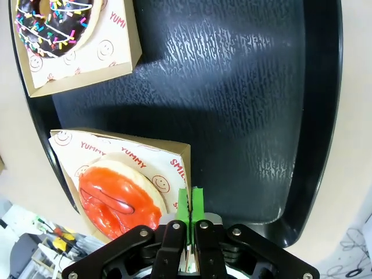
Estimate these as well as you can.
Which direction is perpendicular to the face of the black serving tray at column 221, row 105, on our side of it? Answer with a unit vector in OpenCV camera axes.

[-0.25, 0.48, -0.84]

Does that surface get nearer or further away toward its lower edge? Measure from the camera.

Further away.

